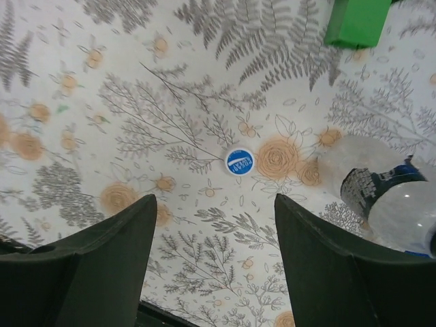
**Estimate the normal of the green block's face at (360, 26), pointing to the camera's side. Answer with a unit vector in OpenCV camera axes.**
[-0.03, 0.29, -0.96]

